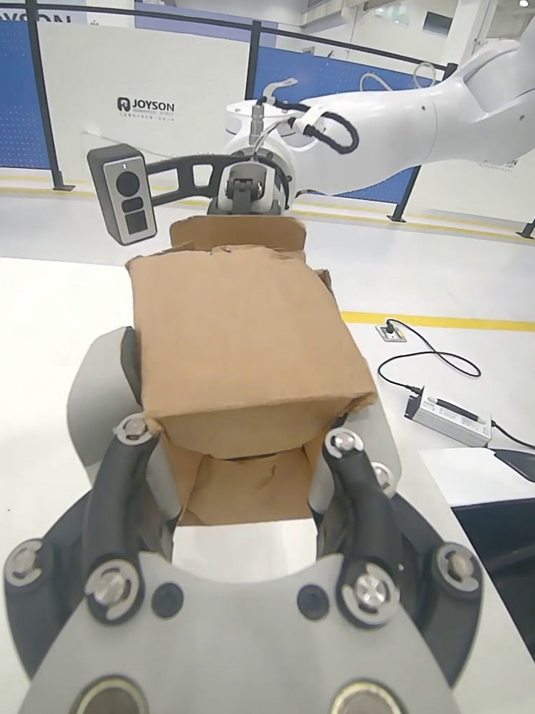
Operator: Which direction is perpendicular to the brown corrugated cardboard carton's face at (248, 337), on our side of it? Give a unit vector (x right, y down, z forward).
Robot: x=0.10, y=-0.62, z=-0.78
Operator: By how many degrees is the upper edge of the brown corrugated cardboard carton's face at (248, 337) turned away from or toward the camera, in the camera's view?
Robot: 42 degrees away from the camera
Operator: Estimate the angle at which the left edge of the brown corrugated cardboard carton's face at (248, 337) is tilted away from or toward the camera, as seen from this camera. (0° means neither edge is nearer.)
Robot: 4 degrees toward the camera
